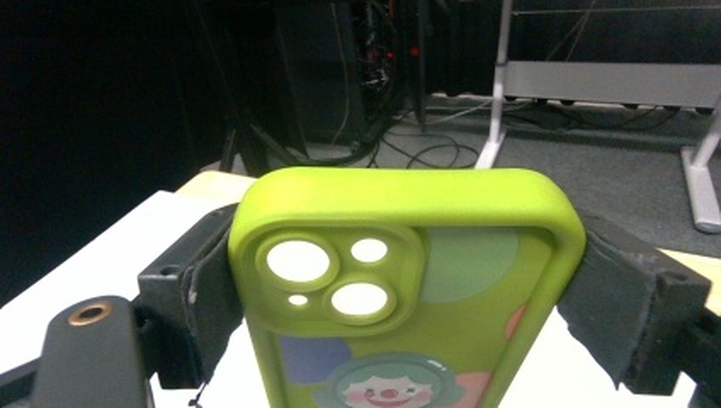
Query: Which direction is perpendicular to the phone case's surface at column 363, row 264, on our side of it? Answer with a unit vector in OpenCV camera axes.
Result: x=0.04, y=0.55, z=-0.83
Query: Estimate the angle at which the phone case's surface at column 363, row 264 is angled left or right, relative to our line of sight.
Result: right by 4 deg
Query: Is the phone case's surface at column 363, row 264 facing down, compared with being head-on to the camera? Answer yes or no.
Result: yes
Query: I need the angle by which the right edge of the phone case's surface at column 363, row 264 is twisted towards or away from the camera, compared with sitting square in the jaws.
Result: away by 2 deg
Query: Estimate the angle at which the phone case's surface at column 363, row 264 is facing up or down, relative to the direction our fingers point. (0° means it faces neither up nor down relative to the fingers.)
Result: down by 16 deg
